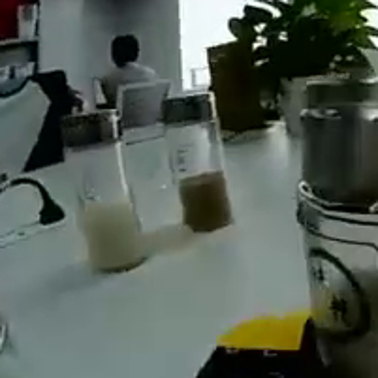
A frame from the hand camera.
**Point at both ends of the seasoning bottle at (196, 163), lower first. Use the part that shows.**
(213, 230) and (183, 95)

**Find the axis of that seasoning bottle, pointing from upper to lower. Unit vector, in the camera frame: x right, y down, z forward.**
[0.24, 0.95, 0.22]

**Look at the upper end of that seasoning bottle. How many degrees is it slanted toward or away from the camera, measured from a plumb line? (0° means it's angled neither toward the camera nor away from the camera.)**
0 degrees

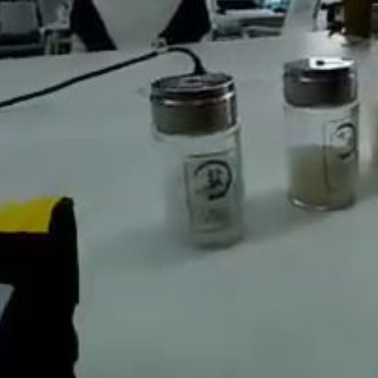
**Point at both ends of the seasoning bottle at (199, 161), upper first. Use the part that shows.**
(193, 74) and (210, 248)

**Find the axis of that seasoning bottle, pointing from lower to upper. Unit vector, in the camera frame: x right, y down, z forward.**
[-0.09, -0.91, -0.41]

